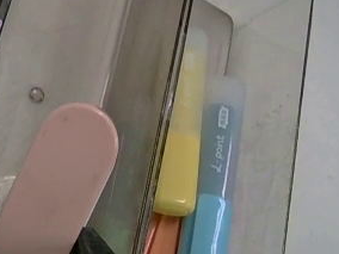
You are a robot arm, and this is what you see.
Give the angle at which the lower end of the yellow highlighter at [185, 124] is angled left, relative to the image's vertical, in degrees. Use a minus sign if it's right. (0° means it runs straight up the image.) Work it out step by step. Ends: lower [172, 215]; upper [197, 29]
Result: 8
